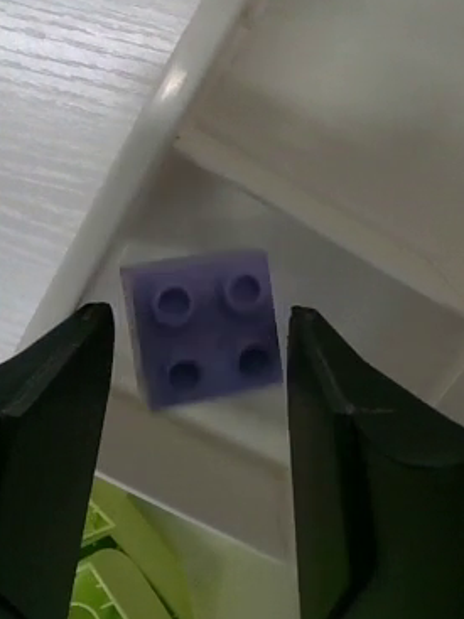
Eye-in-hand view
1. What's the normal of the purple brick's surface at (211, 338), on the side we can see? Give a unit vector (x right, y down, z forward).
[0.07, 0.05, -1.00]
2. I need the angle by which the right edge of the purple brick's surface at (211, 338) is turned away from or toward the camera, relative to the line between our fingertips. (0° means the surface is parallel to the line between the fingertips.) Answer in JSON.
{"direction": "away", "degrees": 3}
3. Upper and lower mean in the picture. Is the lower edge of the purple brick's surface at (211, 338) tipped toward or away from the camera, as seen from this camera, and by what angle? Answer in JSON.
{"direction": "away", "degrees": 5}
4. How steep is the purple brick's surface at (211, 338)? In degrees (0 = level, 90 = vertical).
21°
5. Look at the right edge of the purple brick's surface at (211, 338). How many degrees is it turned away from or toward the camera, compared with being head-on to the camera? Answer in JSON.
{"direction": "away", "degrees": 2}
